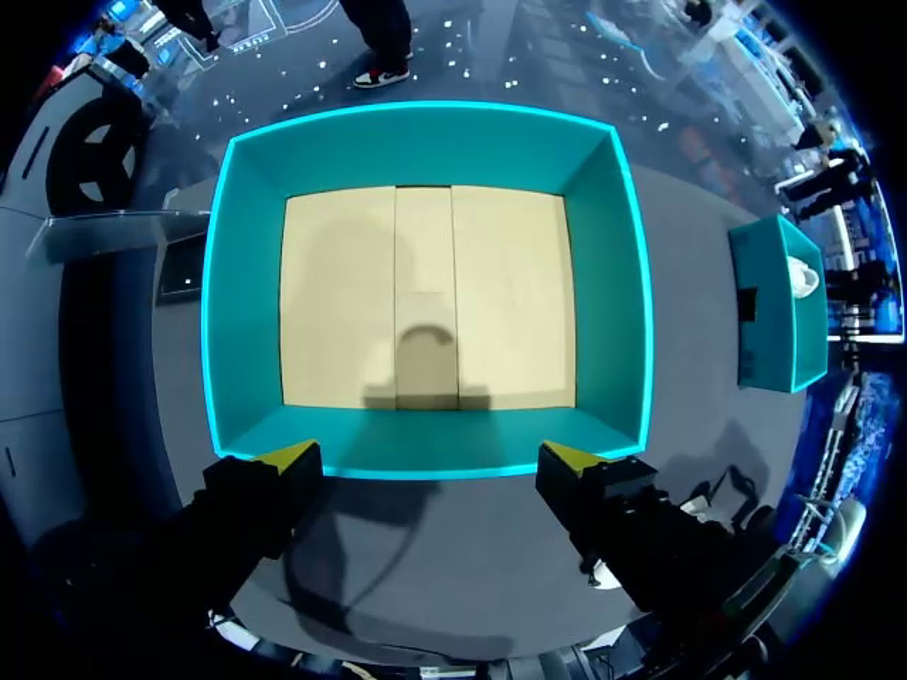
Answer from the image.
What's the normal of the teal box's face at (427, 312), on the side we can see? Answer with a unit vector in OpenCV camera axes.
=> x=0.07, y=0.02, z=-1.00
